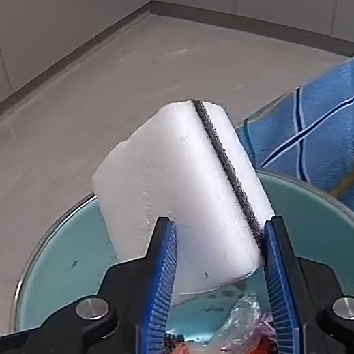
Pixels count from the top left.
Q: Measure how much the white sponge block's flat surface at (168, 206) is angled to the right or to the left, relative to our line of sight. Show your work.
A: Normal (right, down, forward): [-0.68, 0.04, -0.73]
Result: left by 44°
